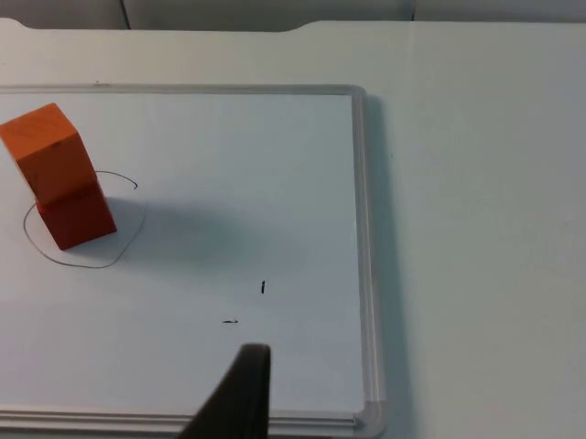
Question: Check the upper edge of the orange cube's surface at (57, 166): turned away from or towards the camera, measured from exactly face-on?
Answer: Towards.

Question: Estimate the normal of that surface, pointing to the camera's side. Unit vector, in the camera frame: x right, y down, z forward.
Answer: x=0.53, y=0.58, z=-0.62

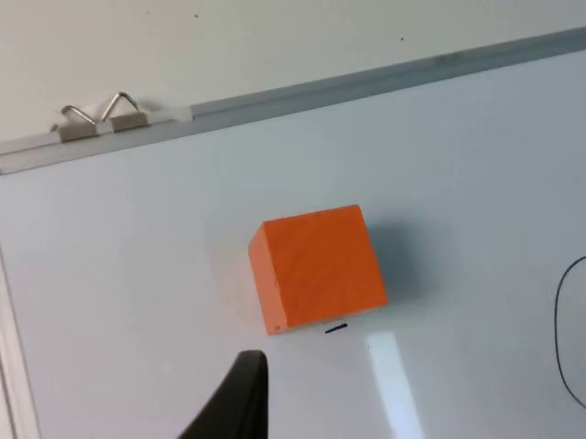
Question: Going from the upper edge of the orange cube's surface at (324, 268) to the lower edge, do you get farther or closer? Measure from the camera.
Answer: Closer.

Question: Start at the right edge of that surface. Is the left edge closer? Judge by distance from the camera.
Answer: Yes.

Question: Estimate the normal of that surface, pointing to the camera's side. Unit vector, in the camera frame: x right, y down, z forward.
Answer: x=0.21, y=-0.29, z=-0.93

